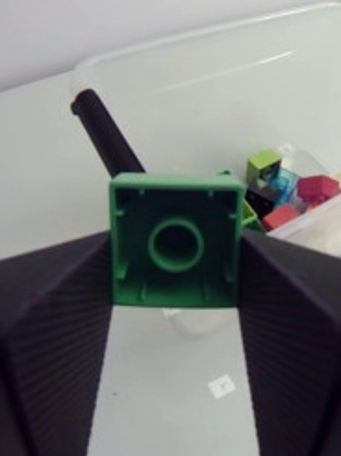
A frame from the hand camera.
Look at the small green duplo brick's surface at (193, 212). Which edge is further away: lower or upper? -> Lower
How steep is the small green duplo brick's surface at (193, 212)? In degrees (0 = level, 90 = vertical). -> 48°
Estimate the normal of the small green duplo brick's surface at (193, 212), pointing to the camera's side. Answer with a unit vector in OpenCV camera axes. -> [-0.03, 0.24, -0.97]
